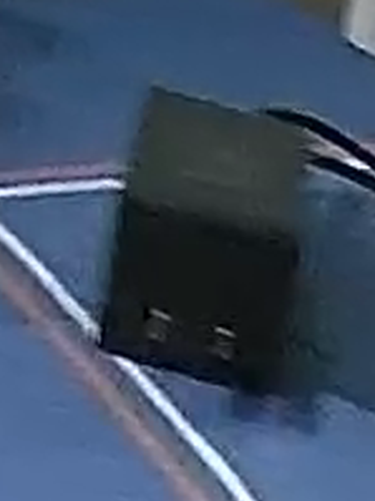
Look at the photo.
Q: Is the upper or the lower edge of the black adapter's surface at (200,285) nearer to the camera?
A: The upper edge.
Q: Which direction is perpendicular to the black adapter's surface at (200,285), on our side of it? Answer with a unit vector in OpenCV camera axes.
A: [-0.06, 0.37, -0.93]
